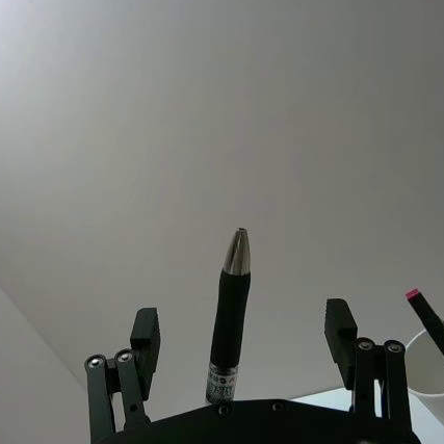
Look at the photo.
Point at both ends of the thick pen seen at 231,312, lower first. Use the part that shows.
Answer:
218,405 and 242,228
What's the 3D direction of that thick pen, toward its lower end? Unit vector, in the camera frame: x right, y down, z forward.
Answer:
(-0.12, 0.96, 0.27)
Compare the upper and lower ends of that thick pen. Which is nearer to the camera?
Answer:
the upper end
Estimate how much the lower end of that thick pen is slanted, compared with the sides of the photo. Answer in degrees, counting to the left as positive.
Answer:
8
